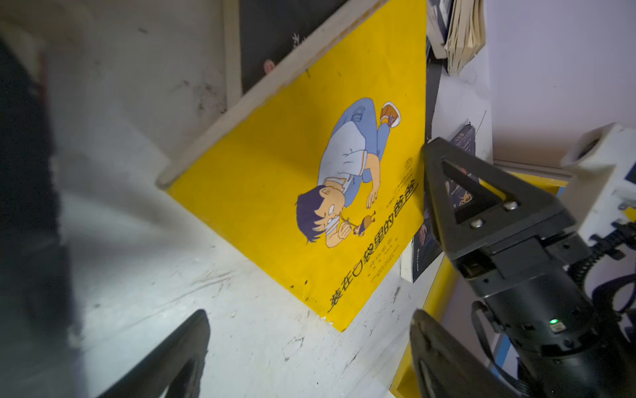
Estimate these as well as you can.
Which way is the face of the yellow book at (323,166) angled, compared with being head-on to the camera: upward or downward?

Down

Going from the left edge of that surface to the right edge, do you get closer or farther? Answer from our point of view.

Farther

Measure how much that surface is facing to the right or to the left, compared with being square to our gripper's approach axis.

Right by 38°

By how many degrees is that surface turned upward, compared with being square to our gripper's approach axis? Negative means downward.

-3

